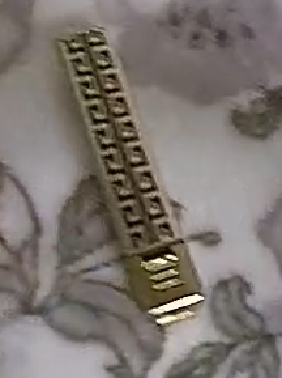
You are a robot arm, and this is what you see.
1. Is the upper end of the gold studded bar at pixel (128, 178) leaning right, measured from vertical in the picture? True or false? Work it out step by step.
Ends: upper (82, 29); lower (178, 325)
Result: False.
